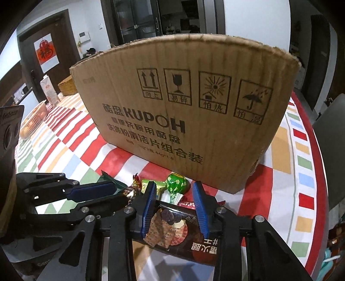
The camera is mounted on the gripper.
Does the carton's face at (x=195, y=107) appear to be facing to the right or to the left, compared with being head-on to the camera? Left.
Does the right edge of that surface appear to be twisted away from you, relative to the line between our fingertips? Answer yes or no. No.
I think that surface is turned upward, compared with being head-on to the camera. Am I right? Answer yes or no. No.
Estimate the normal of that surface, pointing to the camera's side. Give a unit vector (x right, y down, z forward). (-0.48, 0.69, -0.55)
